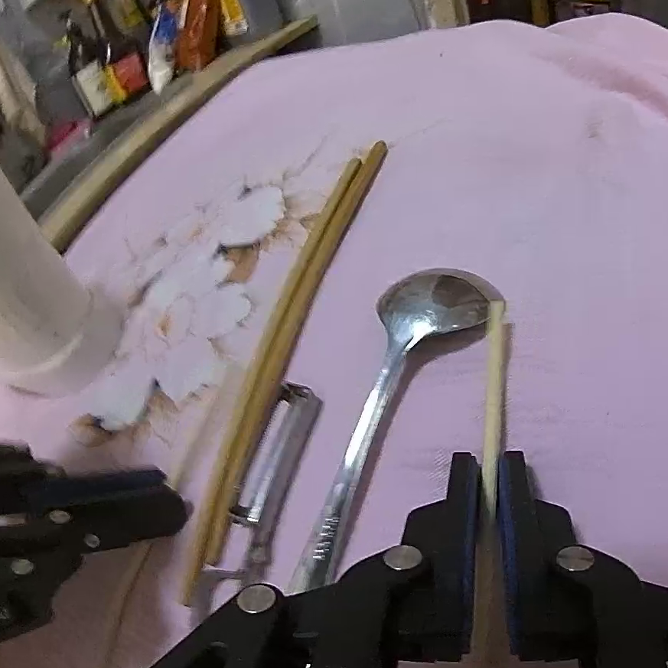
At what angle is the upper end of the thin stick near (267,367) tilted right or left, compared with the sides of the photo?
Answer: Right by 22°.
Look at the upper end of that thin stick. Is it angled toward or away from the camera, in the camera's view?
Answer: Away.
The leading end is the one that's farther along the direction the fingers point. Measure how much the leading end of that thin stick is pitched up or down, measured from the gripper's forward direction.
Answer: Up by 40°.
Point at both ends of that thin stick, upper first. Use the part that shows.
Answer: (378,140) and (192,605)
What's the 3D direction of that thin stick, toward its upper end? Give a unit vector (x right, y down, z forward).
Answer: (0.30, -0.80, 0.52)
